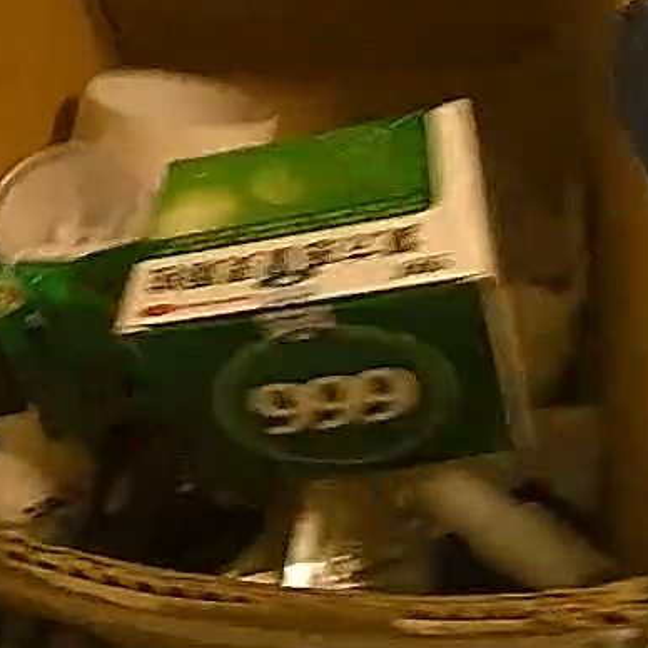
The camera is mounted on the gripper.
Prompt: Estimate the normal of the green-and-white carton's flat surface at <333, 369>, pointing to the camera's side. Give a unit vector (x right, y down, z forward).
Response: (-0.11, 0.72, -0.68)

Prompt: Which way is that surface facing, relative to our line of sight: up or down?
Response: Down

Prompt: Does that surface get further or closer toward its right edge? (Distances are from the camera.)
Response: Closer

